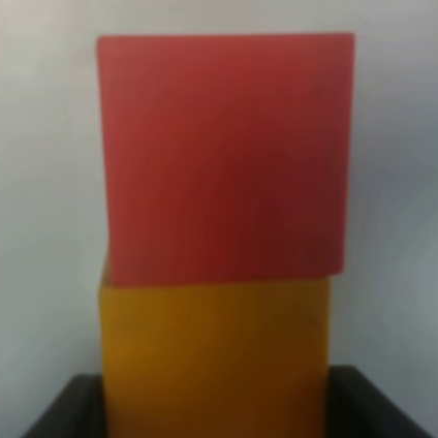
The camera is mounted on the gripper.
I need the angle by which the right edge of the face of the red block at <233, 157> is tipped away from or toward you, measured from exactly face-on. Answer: Away by 11°
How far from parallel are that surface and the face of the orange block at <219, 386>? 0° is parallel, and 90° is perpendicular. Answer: 4°
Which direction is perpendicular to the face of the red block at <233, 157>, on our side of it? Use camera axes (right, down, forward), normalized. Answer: [0.17, 0.19, -0.97]
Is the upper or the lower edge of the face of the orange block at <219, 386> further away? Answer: Lower
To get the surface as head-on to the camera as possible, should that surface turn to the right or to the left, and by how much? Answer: Turn it left by 7°
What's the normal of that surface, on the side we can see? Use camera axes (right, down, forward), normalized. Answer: [0.11, 0.17, -0.98]
